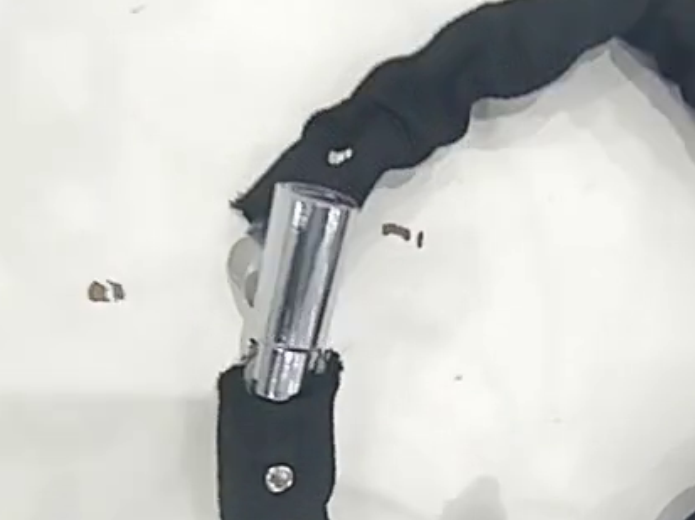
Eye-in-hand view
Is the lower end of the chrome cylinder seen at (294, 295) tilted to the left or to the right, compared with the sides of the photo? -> left
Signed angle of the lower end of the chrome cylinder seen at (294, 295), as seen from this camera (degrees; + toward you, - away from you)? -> -6
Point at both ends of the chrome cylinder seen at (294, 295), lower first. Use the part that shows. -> (274, 400) and (315, 186)
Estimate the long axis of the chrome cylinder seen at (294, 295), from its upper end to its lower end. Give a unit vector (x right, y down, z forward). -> x=-0.21, y=0.98, z=0.05
